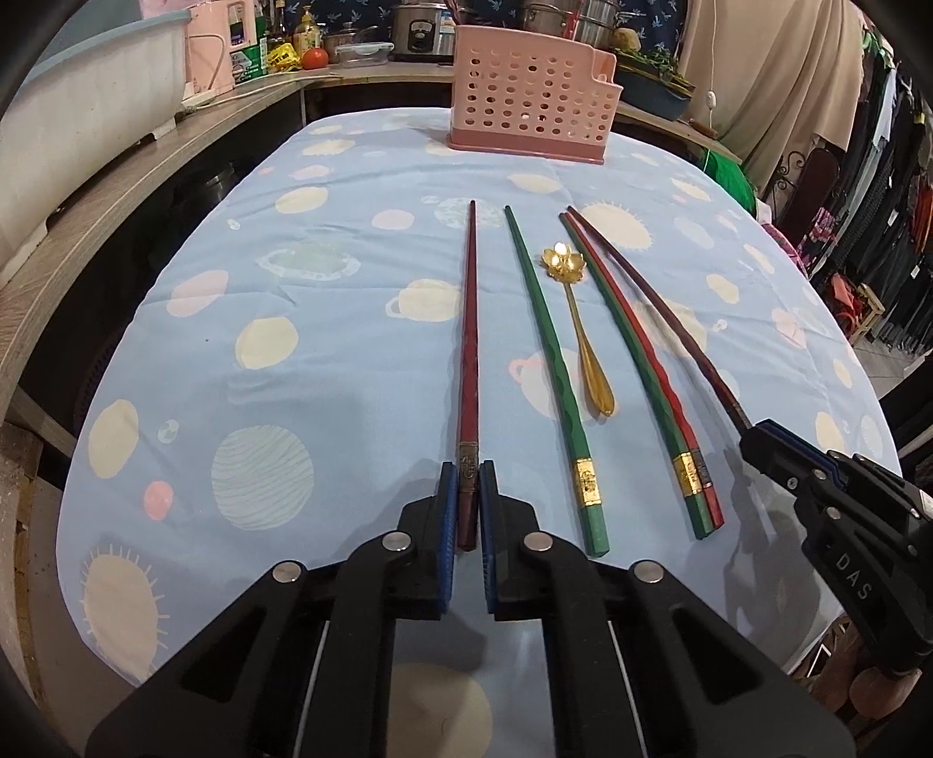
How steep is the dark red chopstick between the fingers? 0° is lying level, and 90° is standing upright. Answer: 2 deg
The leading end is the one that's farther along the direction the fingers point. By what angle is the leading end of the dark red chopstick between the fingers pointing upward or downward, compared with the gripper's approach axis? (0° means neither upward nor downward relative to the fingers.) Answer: 38 deg up
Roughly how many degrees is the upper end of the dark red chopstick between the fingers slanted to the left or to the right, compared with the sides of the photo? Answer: 1 deg right
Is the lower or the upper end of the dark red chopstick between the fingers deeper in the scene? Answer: upper
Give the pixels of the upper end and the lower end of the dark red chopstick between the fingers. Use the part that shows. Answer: (471, 200) and (467, 551)
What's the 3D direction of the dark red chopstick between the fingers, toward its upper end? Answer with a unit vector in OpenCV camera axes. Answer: x=0.01, y=-0.80, z=0.60
